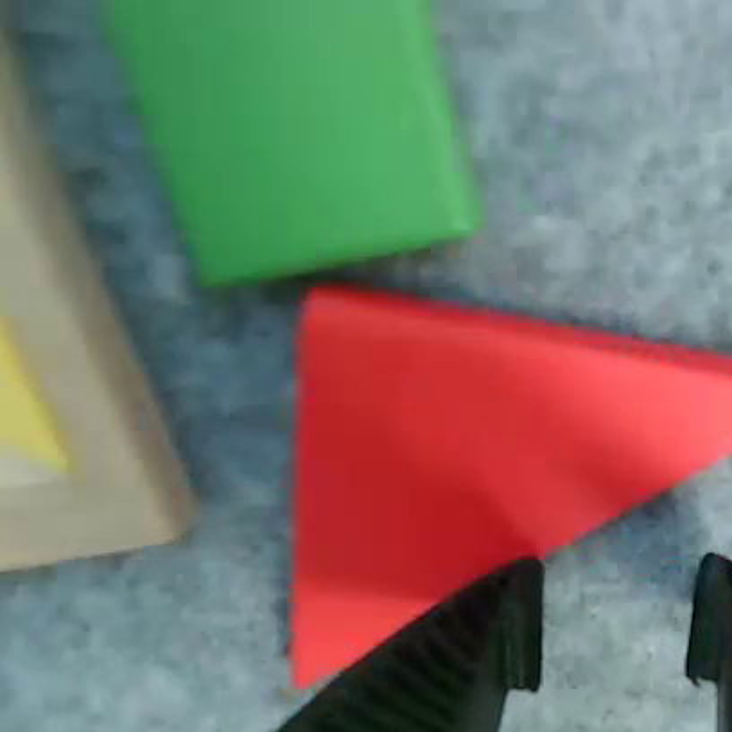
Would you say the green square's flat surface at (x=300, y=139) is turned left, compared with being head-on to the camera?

Yes

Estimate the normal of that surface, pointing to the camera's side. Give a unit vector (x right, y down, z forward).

[-0.32, 0.27, -0.91]

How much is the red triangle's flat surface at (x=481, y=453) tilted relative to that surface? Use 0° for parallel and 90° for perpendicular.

6 degrees

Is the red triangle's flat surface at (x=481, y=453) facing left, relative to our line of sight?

Yes

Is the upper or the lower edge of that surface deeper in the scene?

Lower

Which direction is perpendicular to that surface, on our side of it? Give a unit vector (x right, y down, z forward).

[-0.27, 0.36, -0.89]

